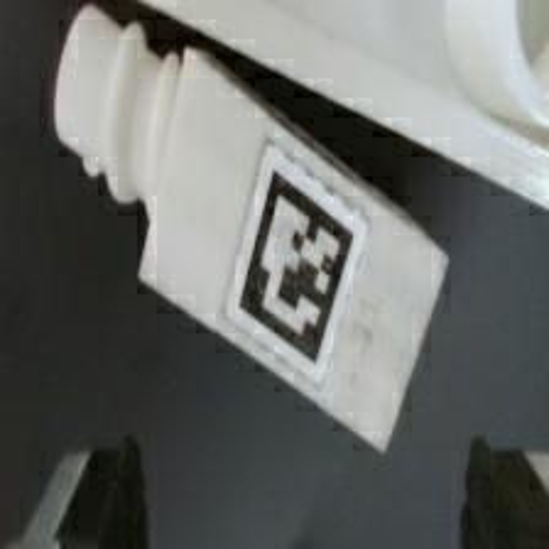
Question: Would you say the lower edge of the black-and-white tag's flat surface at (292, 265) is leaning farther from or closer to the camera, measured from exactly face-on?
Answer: Farther from the camera

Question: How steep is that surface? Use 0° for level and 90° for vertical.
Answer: 2 degrees

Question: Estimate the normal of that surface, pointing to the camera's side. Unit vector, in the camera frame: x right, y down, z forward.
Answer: x=-0.01, y=0.26, z=-0.96

